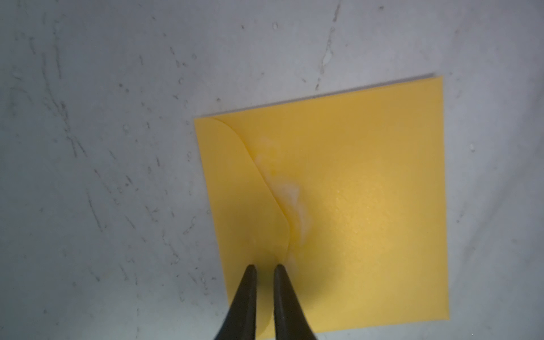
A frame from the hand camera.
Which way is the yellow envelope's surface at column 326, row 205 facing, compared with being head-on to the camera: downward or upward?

down

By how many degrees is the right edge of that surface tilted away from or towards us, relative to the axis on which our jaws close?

2° towards

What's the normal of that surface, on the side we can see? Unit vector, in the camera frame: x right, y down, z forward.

[-0.02, 0.13, -0.99]

